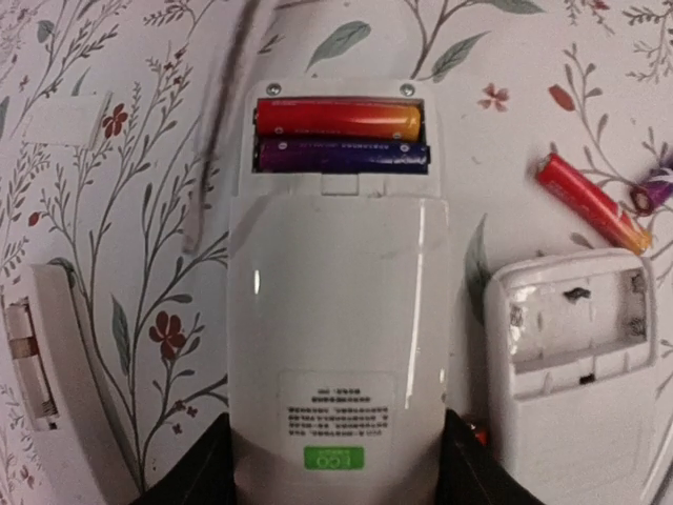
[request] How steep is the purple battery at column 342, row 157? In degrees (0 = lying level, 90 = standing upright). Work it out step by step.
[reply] Ends: left column 255, row 158; right column 428, row 160
Axis, right to left (right, down, forward): x=-1.00, y=-0.01, z=0.01
Up: x=-0.14, y=-0.08, z=-0.99
Result: 7 degrees.
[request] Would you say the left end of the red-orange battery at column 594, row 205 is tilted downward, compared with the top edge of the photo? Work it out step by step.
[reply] Ends: left column 540, row 164; right column 646, row 250
Result: No.
